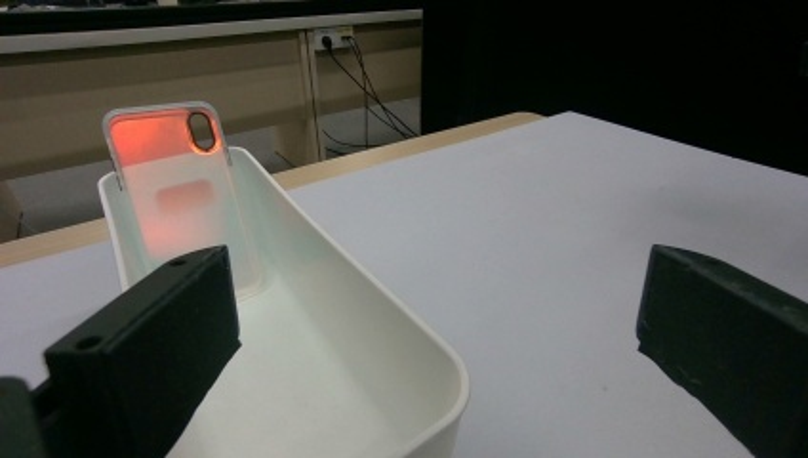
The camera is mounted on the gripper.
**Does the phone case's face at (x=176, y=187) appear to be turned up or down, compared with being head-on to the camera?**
down

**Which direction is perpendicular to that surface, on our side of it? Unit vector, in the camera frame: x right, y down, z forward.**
x=0.57, y=0.32, z=-0.76

